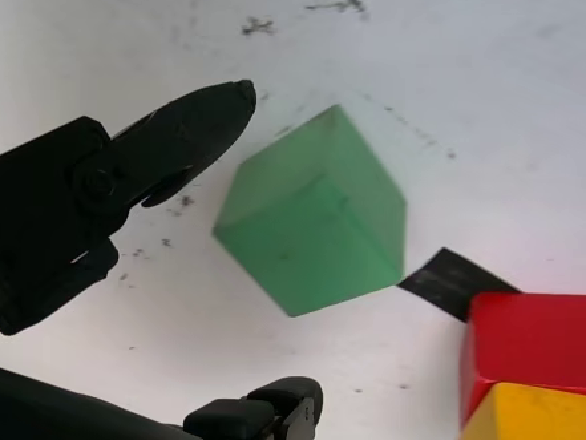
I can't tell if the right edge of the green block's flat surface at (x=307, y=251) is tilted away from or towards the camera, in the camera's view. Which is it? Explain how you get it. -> Normal (right, down, forward): (-0.16, 0.61, -0.78)
Result: Towards the camera
